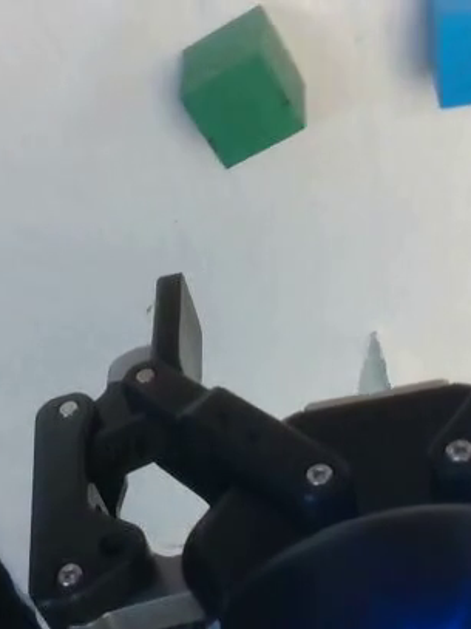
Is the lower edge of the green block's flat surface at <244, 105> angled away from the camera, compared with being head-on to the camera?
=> yes
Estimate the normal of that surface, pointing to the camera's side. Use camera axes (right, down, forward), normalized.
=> [-0.01, 0.67, -0.74]
